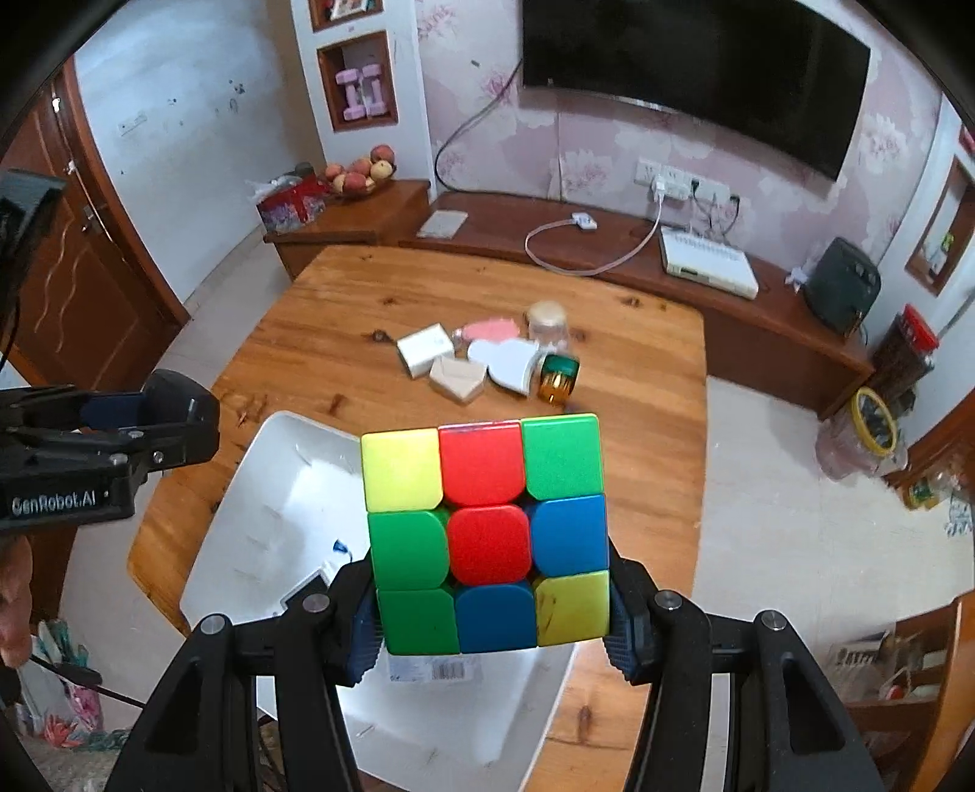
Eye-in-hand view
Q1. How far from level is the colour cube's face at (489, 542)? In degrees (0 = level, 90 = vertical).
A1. 23 degrees

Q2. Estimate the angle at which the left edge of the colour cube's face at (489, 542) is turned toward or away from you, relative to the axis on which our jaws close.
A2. toward by 1 degree

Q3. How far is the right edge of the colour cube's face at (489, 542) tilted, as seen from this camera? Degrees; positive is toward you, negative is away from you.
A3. 0

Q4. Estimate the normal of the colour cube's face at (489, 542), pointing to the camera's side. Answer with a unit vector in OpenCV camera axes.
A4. [0.00, -0.21, -0.98]

